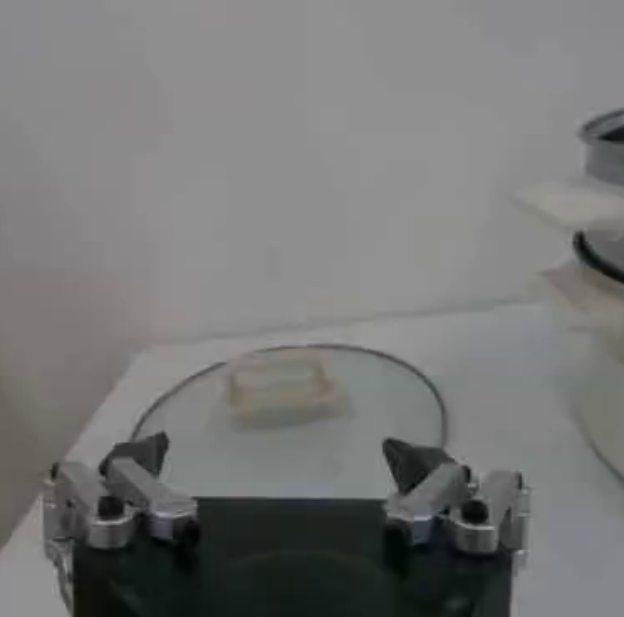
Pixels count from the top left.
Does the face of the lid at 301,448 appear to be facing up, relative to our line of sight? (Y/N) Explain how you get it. Normal (right, down, forward): [-0.16, -0.90, -0.41]
Result: Y
